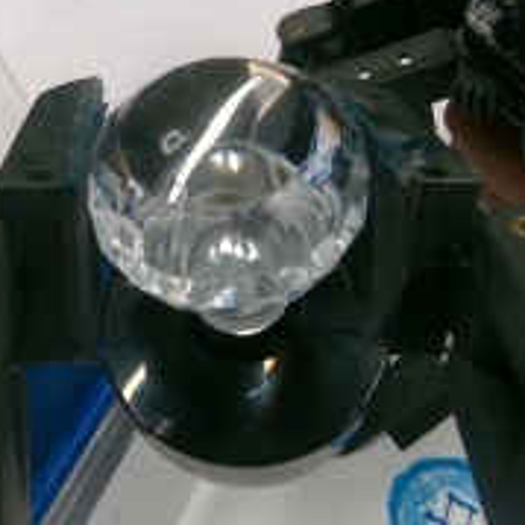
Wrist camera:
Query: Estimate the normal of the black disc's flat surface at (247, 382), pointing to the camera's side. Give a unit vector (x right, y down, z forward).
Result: x=0.06, y=-0.32, z=-0.95
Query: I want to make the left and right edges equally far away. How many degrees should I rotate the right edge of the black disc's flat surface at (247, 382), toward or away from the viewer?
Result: Turn it 3 degrees toward the viewer
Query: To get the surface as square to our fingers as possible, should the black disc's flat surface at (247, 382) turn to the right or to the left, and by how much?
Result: Turn it 4 degrees right
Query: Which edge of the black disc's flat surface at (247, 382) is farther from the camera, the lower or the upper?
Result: Upper
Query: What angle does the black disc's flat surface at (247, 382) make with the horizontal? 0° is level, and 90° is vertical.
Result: 17 degrees
